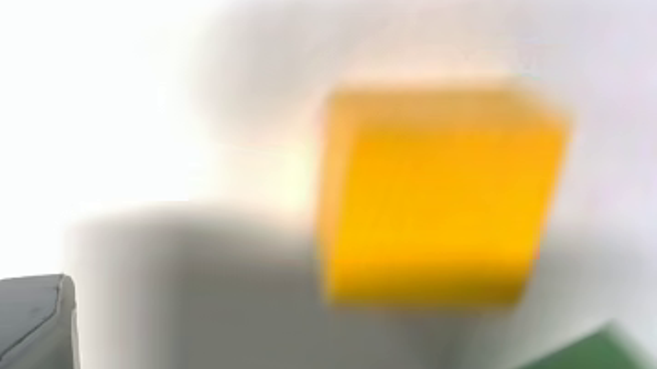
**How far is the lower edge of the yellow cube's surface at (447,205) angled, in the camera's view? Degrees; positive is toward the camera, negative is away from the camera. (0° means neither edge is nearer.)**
-23

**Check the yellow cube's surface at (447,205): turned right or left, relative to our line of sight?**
Right

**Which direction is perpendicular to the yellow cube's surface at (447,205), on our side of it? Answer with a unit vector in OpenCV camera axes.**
x=0.10, y=0.35, z=-0.93

